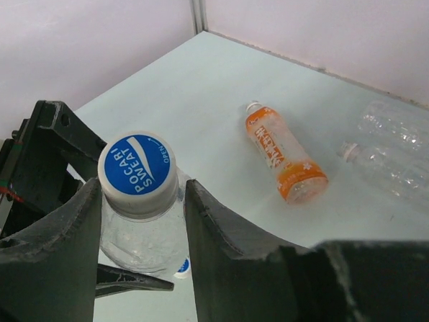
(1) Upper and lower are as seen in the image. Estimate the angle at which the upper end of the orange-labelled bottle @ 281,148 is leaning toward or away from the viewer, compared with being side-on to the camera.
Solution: 38° away
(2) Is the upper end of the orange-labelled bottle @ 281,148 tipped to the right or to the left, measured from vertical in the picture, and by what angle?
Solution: 32° left
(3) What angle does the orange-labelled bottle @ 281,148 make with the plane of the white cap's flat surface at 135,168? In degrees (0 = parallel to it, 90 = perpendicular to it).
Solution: 24°
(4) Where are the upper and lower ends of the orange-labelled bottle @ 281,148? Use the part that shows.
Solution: 251,101 and 311,199
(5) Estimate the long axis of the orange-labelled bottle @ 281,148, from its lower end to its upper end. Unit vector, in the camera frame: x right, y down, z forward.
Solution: (-0.27, -0.72, 0.63)
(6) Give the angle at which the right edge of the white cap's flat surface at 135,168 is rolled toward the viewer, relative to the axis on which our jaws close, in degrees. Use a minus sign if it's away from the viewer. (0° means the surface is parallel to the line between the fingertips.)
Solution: 2
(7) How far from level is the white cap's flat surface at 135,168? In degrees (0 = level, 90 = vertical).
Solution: 25°
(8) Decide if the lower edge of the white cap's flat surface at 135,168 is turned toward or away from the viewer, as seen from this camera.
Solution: toward
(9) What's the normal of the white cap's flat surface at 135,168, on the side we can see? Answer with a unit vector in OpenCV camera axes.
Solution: (0.15, -0.32, -0.93)
